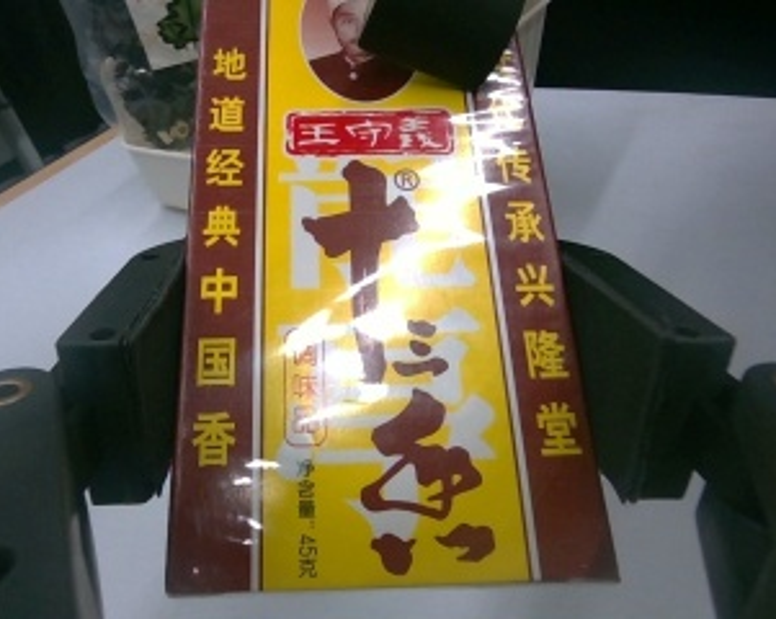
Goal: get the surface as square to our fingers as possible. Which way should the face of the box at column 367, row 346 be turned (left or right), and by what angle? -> turn it 1 deg left
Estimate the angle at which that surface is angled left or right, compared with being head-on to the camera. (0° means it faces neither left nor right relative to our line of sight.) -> 4 deg right
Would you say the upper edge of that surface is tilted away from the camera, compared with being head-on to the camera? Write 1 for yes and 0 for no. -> 1
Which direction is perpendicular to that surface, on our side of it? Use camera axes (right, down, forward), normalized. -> x=0.10, y=-0.33, z=-0.94
